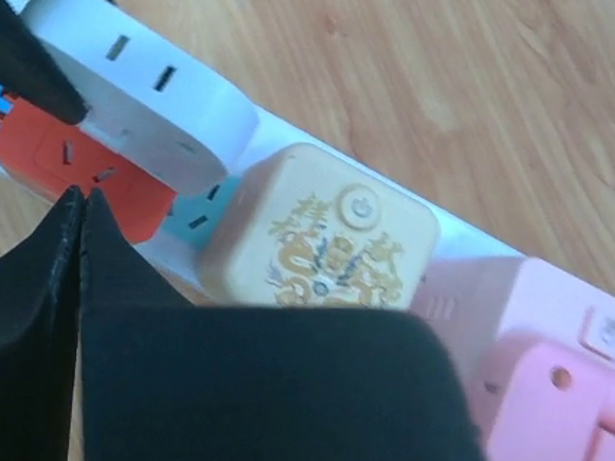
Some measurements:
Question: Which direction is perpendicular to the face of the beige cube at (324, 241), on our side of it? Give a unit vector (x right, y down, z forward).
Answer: [0.31, -0.05, -0.95]

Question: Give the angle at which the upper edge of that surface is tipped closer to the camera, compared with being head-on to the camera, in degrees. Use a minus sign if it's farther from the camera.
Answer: -2

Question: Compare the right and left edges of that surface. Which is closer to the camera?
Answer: The left edge.

